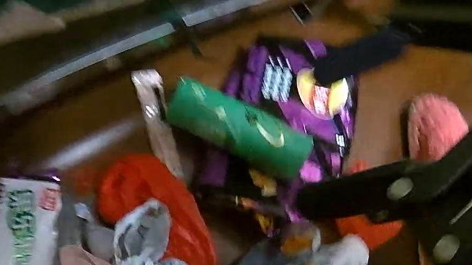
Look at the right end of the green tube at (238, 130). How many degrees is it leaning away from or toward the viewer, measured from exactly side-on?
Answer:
5 degrees toward the viewer
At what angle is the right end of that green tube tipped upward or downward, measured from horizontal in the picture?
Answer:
29 degrees downward
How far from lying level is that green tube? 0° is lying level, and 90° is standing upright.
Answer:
15 degrees
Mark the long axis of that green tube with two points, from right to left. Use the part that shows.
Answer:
(304, 168) and (170, 94)
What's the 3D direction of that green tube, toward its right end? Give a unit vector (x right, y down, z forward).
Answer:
(0.88, 0.47, -0.08)
